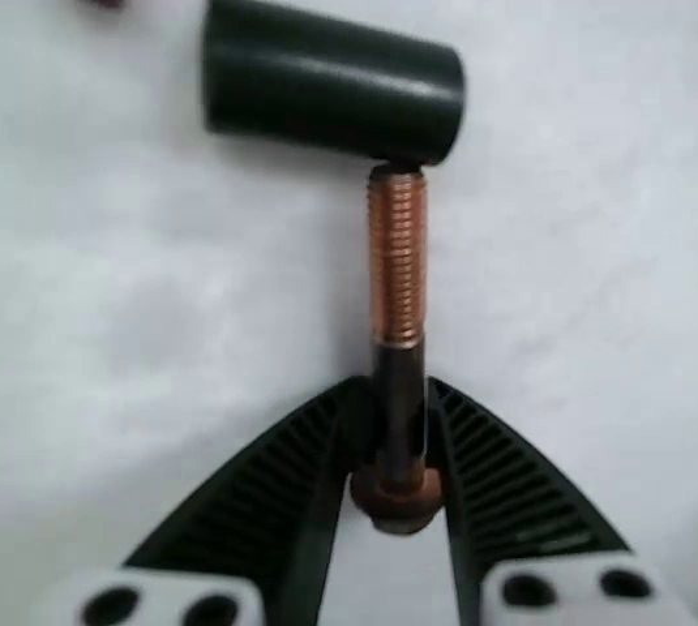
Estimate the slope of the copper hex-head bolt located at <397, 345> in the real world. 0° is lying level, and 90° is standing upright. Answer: 0°
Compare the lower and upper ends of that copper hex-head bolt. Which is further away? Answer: the lower end
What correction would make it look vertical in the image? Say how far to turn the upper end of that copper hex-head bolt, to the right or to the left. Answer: 0°
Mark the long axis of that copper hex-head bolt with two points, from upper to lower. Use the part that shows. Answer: <398, 164> and <397, 532>
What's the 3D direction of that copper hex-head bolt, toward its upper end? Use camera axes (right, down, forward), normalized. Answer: x=-0.03, y=-0.90, z=-0.43
